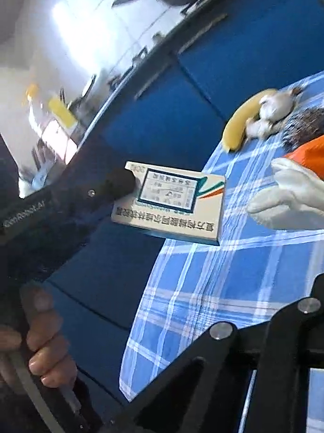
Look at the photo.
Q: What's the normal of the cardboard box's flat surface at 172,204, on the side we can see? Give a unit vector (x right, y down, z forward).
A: (-0.24, -0.29, -0.93)
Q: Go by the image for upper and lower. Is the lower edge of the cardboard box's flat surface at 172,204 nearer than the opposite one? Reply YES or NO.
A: YES
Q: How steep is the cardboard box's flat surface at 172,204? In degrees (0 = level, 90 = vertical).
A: 51 degrees
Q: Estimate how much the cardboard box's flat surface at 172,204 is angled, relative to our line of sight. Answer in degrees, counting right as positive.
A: -12
